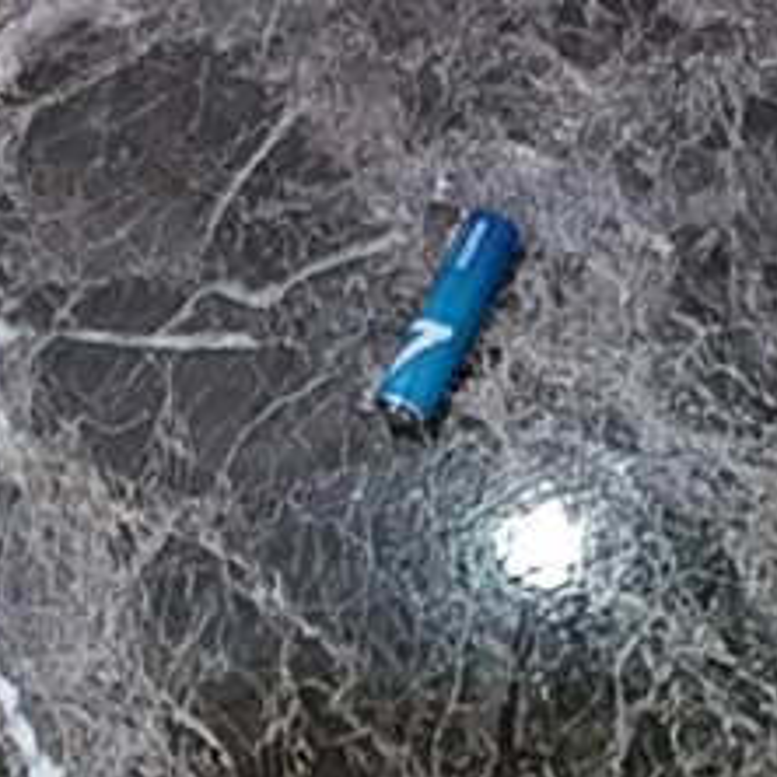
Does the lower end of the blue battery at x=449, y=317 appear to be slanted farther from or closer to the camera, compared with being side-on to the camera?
Closer
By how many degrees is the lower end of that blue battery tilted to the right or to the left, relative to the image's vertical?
26 deg left
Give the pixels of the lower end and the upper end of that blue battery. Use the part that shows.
x=401, y=419 and x=500, y=215
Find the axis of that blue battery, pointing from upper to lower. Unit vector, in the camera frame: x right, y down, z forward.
x=-0.39, y=0.85, z=-0.35
